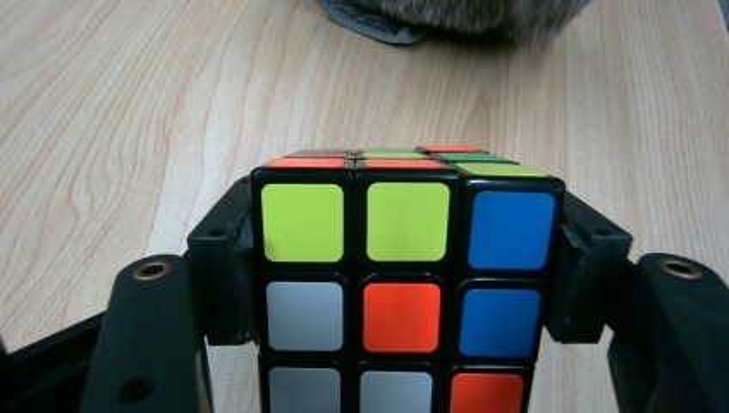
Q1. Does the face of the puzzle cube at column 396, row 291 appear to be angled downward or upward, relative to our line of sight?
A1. down

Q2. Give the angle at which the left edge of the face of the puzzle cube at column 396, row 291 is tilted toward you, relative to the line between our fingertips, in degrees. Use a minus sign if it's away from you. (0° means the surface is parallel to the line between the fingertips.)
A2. 0

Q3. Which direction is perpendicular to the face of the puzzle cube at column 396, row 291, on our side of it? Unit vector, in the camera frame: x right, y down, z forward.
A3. [0.00, 0.19, -0.98]

